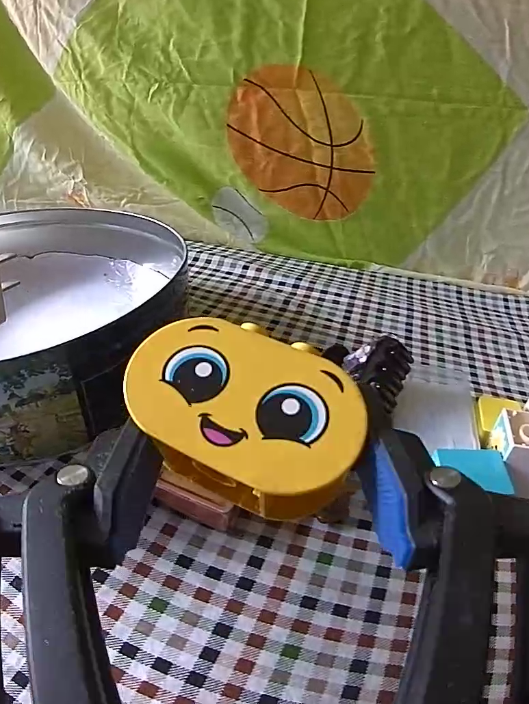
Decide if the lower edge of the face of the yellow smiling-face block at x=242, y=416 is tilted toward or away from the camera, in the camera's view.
toward the camera
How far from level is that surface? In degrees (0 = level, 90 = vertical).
22°
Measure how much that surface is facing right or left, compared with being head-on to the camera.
left by 3°
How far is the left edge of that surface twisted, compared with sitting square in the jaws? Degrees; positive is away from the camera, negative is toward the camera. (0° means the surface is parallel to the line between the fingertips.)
2
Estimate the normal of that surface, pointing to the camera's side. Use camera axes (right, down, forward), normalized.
[-0.01, -0.55, -0.84]
